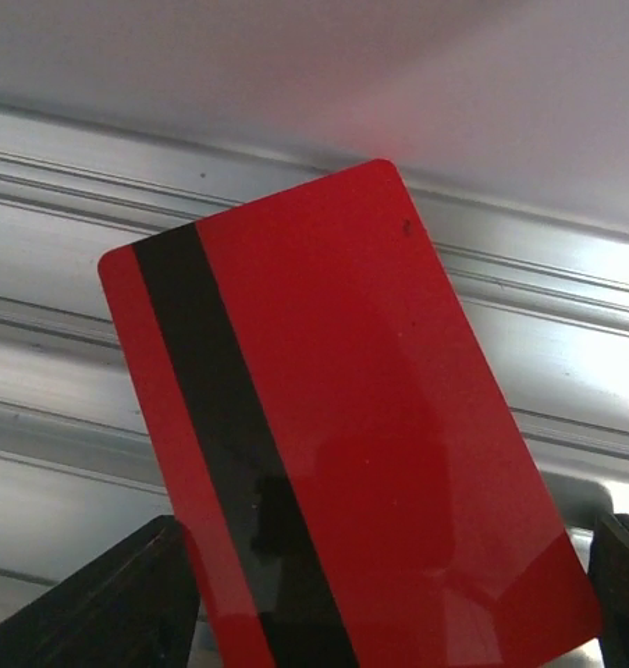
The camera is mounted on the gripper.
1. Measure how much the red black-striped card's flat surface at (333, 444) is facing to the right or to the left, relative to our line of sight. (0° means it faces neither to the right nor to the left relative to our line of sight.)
To the left by 4 degrees.
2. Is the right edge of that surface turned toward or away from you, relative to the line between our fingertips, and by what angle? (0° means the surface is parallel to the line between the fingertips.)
Away from me by 3 degrees.
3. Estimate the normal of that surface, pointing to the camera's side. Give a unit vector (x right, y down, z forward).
[-0.10, -0.29, -0.95]
